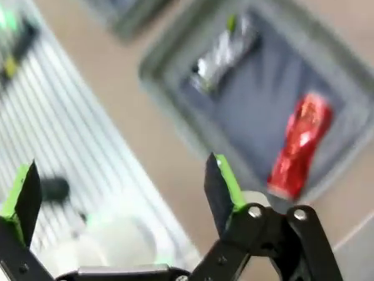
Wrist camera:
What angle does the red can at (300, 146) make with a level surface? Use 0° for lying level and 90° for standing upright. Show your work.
Ends: lower (278, 196); upper (319, 94)
Axis, upper to lower (right, down, forward): [-0.43, 0.90, 0.01]
Up: [-0.29, -0.01, -0.96]
Result: 6 degrees.

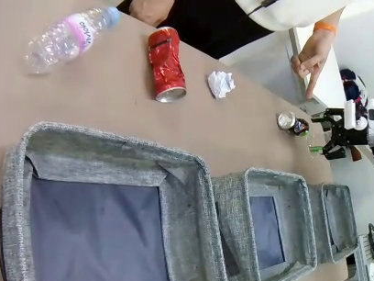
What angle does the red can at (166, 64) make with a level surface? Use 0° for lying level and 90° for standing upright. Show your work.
Ends: upper (160, 27); lower (173, 101)
Axis, lower to upper (right, down, forward): [-0.22, -0.96, 0.19]
Up: [0.71, -0.31, -0.63]
Result: 1 degree.

